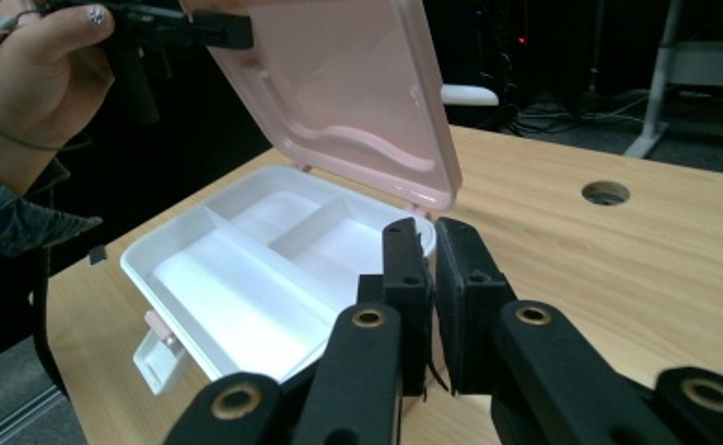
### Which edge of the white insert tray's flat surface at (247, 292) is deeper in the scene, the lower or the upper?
Upper

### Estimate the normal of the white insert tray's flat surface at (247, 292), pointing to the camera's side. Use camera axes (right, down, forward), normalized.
(-0.25, -0.76, -0.60)

